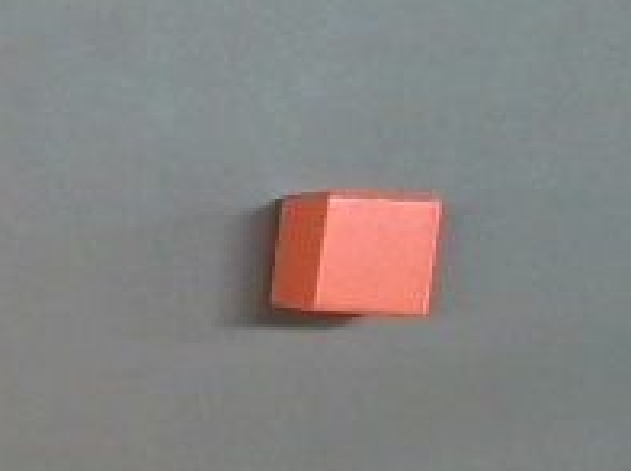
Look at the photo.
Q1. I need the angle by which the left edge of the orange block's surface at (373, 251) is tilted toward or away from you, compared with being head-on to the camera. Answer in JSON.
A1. {"direction": "toward", "degrees": 24}

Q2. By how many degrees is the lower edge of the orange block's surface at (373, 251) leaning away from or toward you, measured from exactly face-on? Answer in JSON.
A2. {"direction": "toward", "degrees": 3}

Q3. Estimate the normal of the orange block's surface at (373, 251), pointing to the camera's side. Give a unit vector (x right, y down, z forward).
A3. [0.37, -0.07, -0.93]

